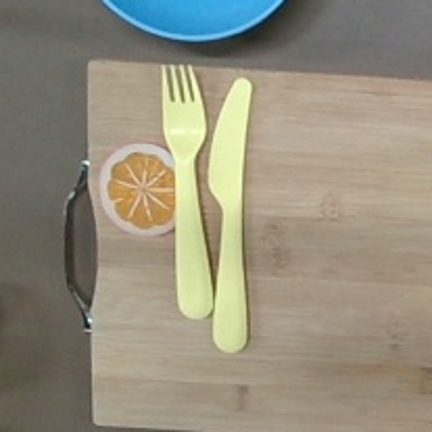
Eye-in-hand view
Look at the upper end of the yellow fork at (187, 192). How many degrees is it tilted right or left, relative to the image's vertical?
left by 3°

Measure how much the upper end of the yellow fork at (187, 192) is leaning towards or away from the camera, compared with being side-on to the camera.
towards the camera by 9°

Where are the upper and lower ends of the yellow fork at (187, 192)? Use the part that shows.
(181, 65) and (194, 318)

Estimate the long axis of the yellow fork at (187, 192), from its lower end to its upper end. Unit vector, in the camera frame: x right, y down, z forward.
x=-0.05, y=-0.98, z=-0.17

